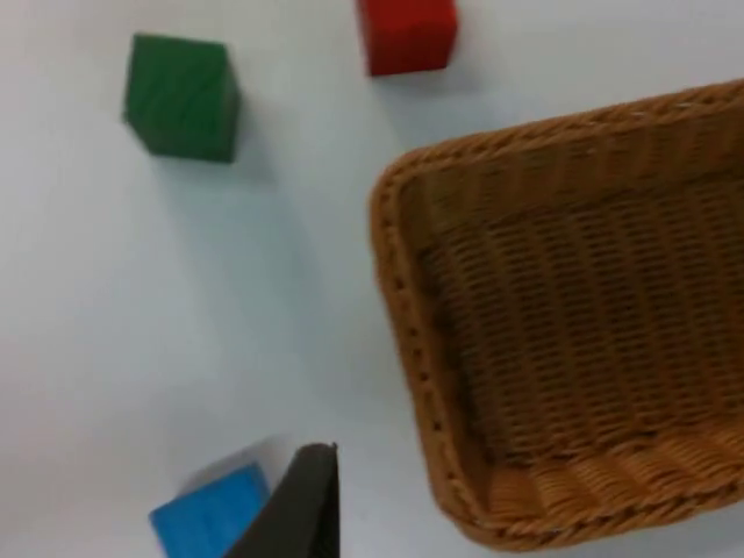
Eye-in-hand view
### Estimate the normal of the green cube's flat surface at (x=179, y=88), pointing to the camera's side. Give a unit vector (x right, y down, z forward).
(0.07, -0.21, -0.97)

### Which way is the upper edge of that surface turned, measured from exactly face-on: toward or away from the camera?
Away.

